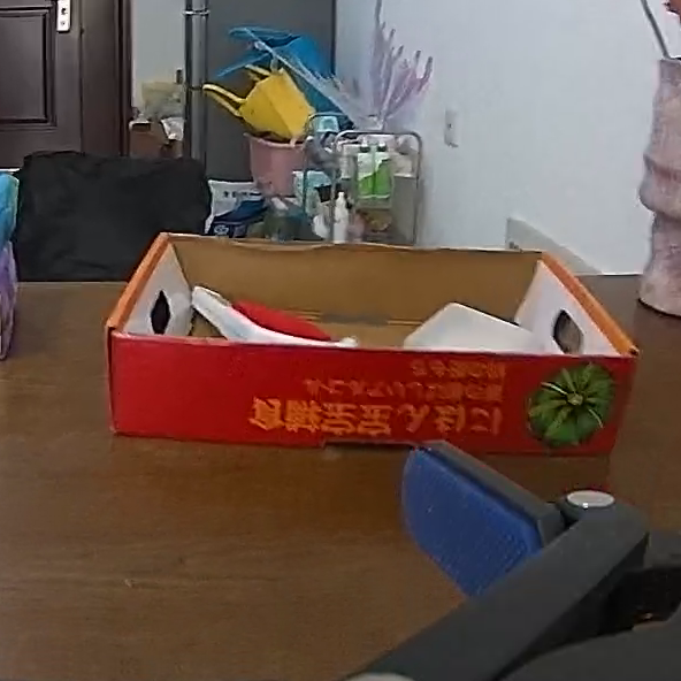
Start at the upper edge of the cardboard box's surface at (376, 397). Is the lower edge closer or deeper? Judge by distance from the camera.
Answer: Deeper.
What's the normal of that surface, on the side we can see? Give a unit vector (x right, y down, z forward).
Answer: (0.04, 0.43, -0.90)
